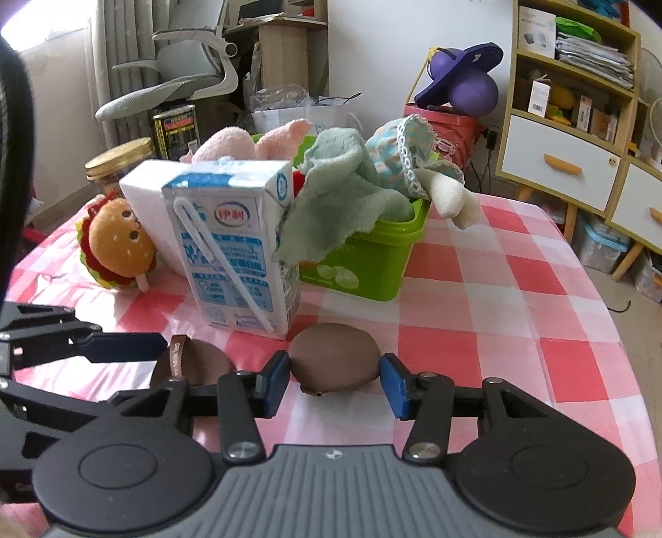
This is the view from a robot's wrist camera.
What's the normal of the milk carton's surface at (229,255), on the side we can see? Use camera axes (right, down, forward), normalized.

[-0.18, 0.59, -0.79]

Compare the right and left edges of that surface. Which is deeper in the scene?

left

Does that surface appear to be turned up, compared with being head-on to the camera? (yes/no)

no

